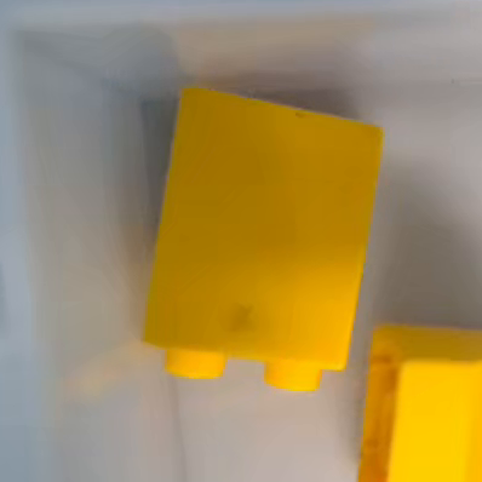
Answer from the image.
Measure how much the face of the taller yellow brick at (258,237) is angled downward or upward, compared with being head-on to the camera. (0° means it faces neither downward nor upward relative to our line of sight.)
down by 7 deg
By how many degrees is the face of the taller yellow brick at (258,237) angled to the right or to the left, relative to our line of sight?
left by 3 deg
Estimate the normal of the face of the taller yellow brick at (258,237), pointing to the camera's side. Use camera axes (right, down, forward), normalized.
(-0.07, 0.13, -0.99)
